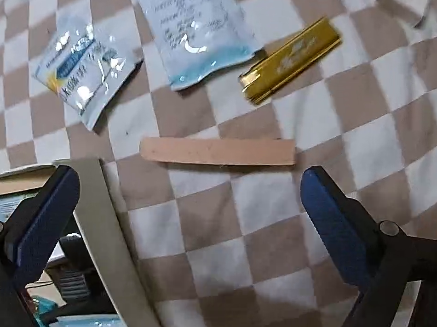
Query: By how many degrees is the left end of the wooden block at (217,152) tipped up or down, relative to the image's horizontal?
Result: up by 1°
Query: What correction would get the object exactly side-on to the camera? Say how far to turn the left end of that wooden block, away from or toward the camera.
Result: turn it toward the camera by 4°
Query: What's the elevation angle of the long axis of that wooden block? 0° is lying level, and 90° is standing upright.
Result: 5°
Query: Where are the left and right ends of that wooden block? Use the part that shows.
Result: (139,149) and (294,152)
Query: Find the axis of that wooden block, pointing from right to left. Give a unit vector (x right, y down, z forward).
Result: x=-1.00, y=-0.03, z=0.06
